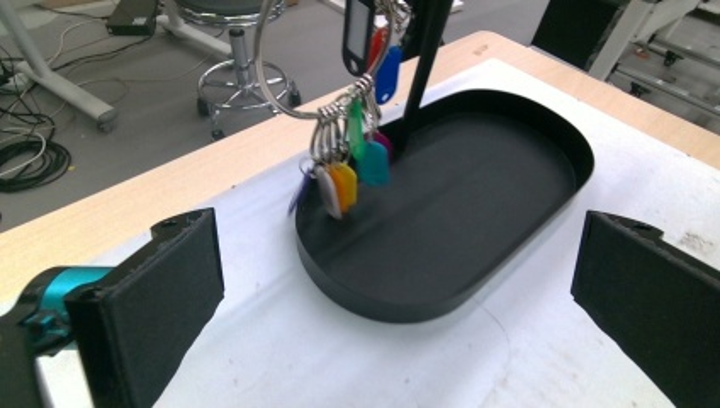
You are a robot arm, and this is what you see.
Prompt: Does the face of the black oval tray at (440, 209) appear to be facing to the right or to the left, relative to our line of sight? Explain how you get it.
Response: Normal (right, down, forward): (0.09, -0.65, -0.76)
Result: Right.

